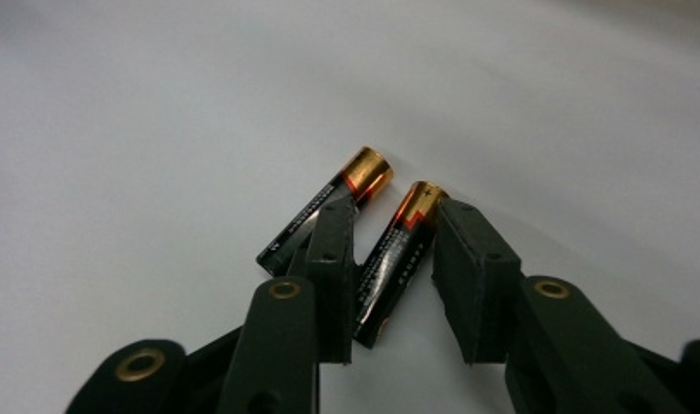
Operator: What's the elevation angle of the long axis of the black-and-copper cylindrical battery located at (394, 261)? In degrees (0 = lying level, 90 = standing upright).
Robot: 2 degrees
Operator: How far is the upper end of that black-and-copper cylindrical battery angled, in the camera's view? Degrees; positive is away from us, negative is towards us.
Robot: 14
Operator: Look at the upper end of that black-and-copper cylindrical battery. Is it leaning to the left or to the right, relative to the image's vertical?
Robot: to the right
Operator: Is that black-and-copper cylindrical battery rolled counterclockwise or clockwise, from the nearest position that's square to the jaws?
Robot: clockwise
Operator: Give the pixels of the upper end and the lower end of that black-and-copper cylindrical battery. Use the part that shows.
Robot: (431, 183) and (356, 341)
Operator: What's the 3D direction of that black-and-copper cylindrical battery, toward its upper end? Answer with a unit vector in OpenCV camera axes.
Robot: x=0.45, y=-0.84, z=0.30
